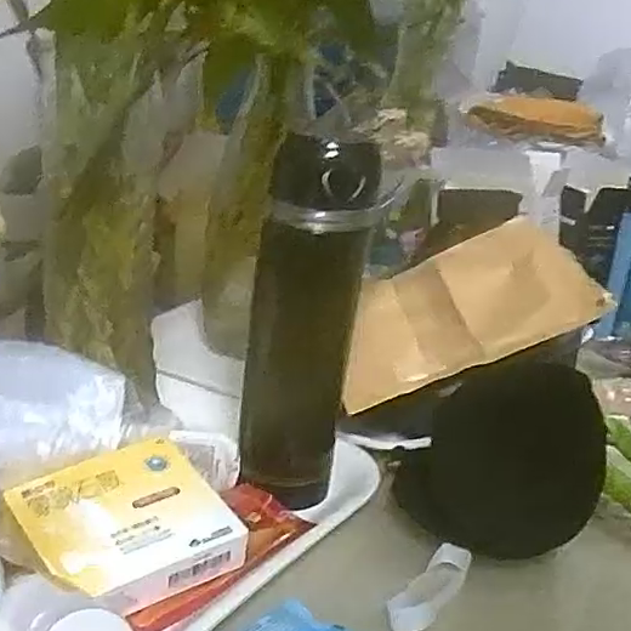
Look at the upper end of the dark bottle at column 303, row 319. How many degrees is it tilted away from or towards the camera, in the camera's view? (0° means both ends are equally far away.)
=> Towards the camera by 21°
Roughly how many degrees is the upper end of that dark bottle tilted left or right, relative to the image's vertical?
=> Right by 10°
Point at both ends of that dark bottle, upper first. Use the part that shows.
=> column 338, row 137 and column 274, row 505
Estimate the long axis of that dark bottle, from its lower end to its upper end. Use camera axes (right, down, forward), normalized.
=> (0.15, -0.93, -0.33)
